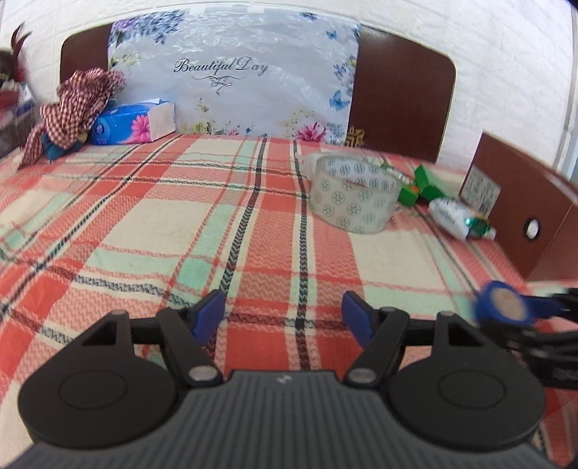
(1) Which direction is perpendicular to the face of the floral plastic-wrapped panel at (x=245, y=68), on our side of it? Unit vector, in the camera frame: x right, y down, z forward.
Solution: (0.02, 0.54, -0.84)
